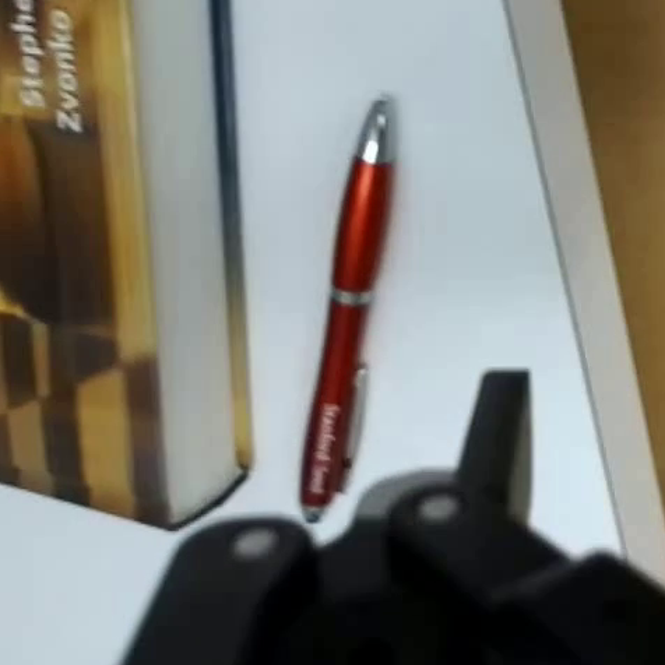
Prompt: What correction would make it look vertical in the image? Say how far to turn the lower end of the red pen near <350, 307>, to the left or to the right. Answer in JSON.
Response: {"turn": "right", "degrees": 8}

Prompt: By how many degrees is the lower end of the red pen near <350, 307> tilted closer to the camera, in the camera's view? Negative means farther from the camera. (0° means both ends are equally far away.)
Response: -27

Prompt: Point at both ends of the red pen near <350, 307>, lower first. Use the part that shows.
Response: <319, 521> and <380, 97>

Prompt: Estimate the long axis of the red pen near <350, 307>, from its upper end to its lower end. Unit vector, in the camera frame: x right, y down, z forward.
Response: (-0.11, 0.88, 0.47)

